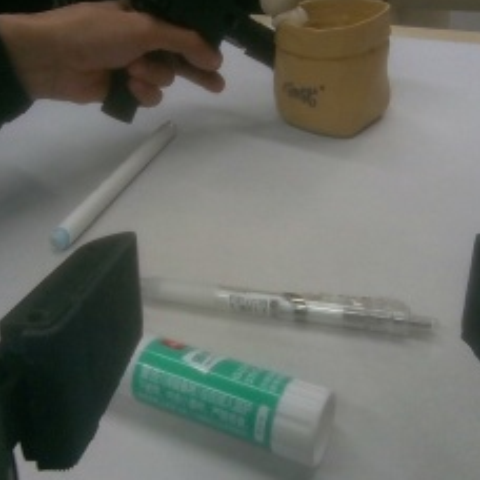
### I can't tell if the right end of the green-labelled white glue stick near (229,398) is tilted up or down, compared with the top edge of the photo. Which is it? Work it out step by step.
Ends: right (329,436); left (132,360)
Result: Down.

